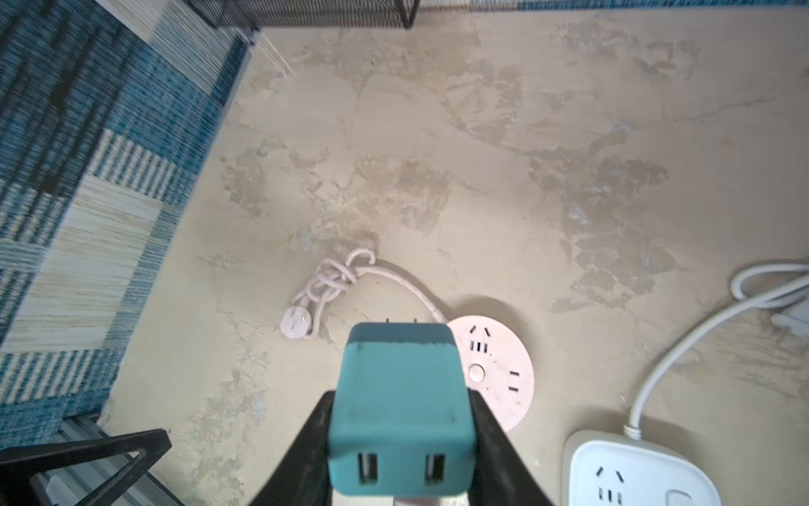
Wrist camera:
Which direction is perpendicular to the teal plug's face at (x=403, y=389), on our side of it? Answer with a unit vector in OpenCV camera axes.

x=0.02, y=-0.90, z=-0.44

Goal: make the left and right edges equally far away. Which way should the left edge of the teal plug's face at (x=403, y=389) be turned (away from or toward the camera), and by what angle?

turn it away from the camera by 2 degrees

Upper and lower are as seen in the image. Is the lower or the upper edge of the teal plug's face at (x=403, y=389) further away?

upper

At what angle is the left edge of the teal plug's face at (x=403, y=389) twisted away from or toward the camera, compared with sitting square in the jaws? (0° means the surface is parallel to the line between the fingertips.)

toward by 1 degree

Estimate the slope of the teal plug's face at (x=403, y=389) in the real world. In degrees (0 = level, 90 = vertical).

53 degrees

